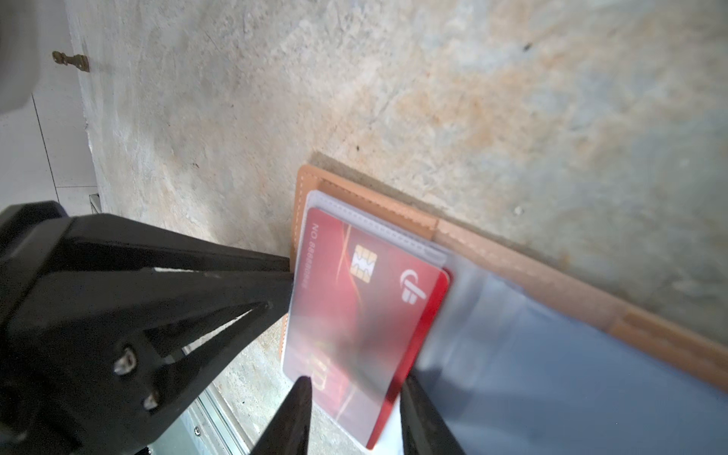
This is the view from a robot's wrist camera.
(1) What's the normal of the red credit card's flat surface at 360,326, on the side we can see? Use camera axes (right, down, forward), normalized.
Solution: (-0.51, 0.15, -0.84)
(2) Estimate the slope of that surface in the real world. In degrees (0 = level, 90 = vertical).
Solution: 5°
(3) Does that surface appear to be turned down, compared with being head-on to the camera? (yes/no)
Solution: Yes
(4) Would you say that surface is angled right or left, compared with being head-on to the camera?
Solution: Left
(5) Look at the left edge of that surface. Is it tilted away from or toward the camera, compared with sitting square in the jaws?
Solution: Away
